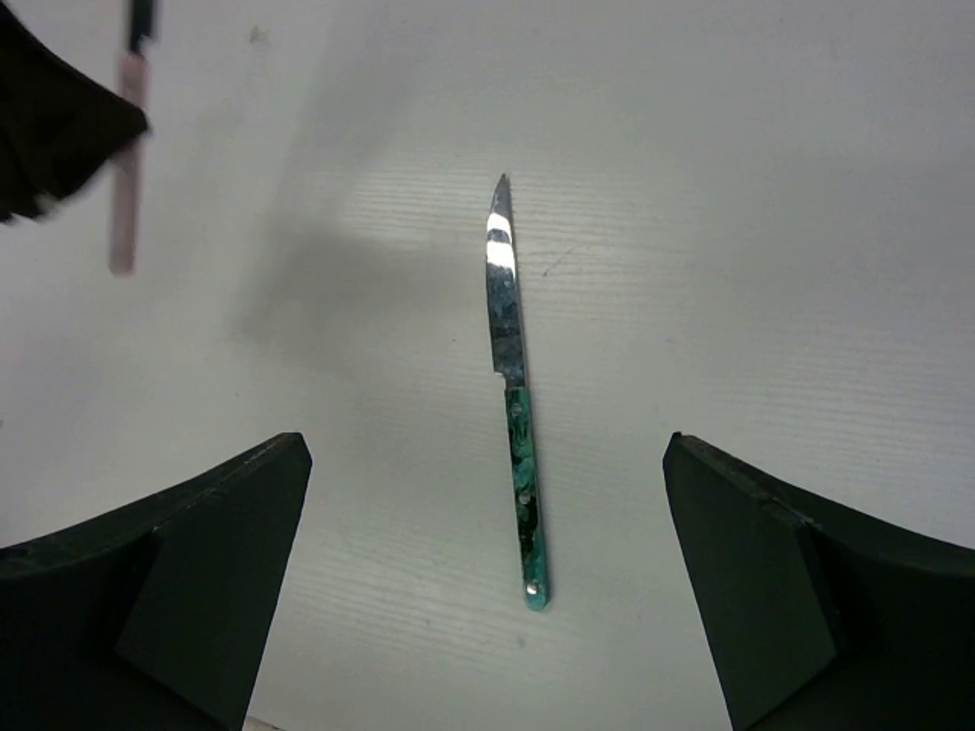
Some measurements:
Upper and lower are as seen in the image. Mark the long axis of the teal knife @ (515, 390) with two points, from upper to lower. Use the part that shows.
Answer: (491, 177) and (539, 610)
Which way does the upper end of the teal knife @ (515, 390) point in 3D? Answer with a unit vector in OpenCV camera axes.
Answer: x=-0.10, y=-0.98, z=0.16
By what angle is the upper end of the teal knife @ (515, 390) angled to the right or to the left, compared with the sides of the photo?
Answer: Left by 6 degrees.
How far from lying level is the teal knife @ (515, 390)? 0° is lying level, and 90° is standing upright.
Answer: 2 degrees.
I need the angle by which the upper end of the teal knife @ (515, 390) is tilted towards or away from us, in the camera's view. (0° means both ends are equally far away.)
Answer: Away by 8 degrees.
